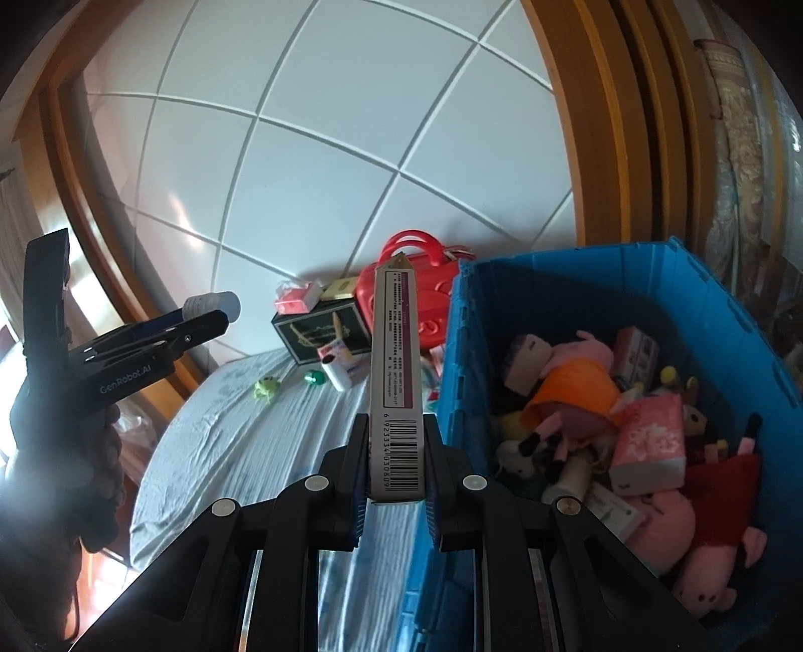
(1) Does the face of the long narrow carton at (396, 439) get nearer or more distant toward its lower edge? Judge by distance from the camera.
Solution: nearer
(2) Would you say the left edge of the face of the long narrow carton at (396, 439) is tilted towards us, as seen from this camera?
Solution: no
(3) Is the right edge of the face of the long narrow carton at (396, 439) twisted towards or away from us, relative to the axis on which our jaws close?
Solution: towards us
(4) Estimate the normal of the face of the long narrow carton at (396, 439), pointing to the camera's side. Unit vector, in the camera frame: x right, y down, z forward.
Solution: [-0.17, -0.60, -0.78]
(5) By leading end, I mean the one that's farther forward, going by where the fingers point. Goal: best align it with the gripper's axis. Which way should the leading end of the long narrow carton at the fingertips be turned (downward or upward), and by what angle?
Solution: turn it downward by 44 deg
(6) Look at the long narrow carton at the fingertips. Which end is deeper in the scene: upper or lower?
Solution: the upper end
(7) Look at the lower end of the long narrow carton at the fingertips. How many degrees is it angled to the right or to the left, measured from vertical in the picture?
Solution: to the right by 2 deg
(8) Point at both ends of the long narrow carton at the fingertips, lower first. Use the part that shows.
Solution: (399, 502) and (389, 255)
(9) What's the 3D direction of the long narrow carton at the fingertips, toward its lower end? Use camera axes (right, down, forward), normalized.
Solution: [0.05, 0.83, -0.56]
